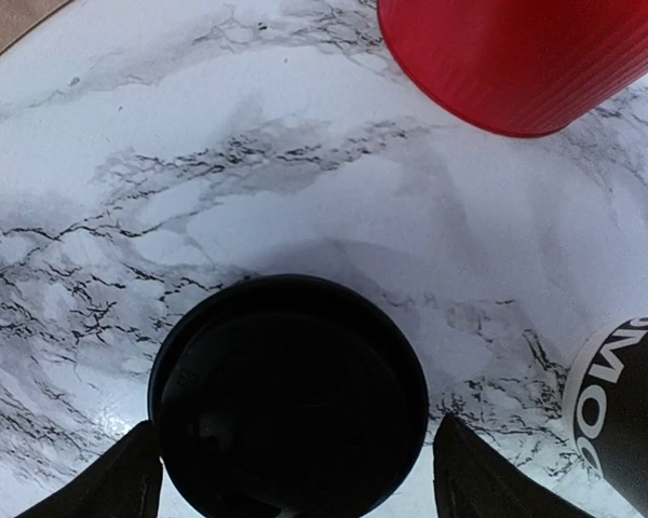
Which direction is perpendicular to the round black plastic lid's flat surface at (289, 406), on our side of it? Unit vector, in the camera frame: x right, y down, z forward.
x=0.06, y=-0.06, z=-1.00
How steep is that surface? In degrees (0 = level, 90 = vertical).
2°.
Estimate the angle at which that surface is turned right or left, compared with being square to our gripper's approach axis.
Left by 2°.
